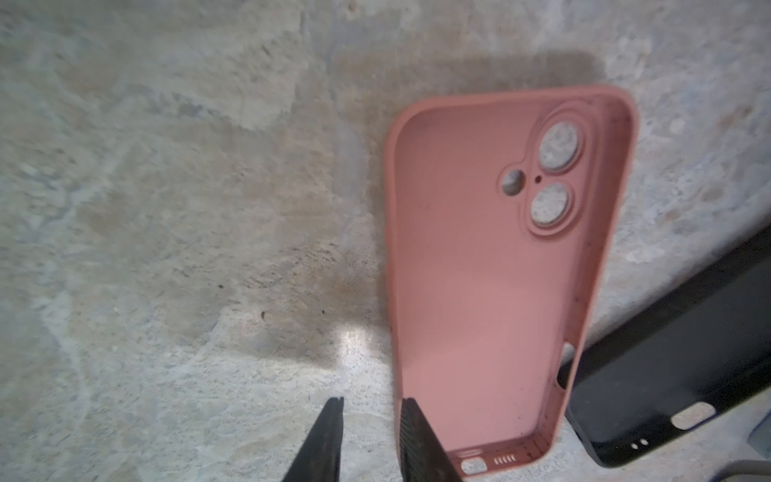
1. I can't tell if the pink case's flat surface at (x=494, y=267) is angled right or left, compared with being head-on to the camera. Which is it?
Right.
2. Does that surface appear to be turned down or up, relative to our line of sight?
Down.
